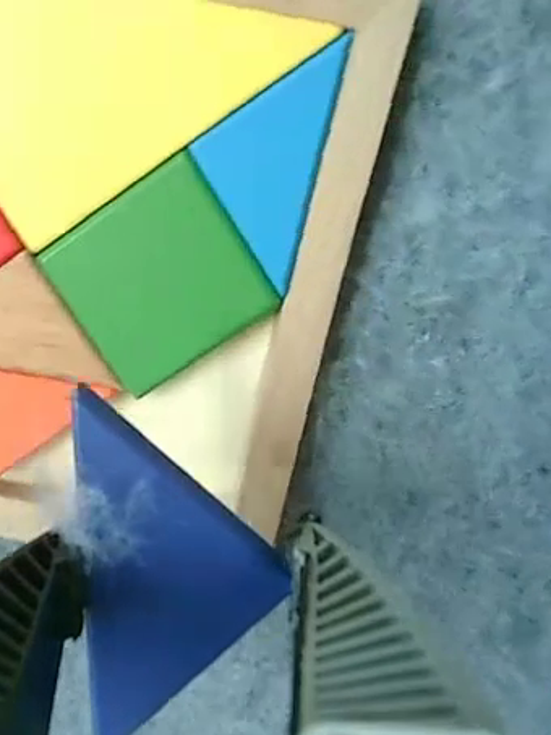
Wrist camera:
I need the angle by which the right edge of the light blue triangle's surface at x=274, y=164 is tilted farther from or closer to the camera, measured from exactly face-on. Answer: 6° farther
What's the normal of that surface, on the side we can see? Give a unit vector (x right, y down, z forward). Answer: x=0.10, y=0.30, z=-0.95
